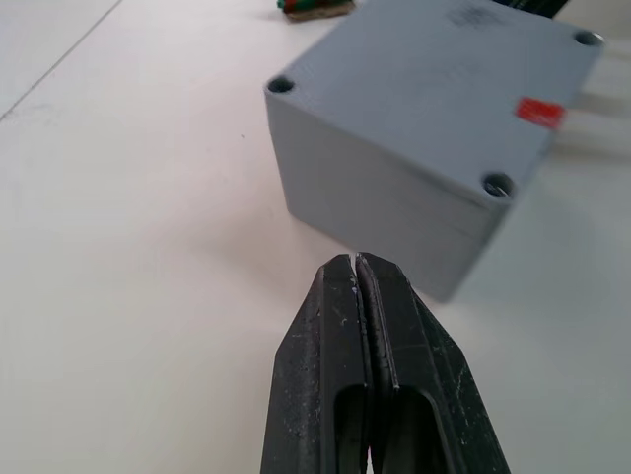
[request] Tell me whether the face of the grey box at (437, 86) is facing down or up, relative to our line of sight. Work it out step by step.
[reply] Normal (right, down, forward): x=-0.04, y=-0.53, z=-0.85
Result: Up
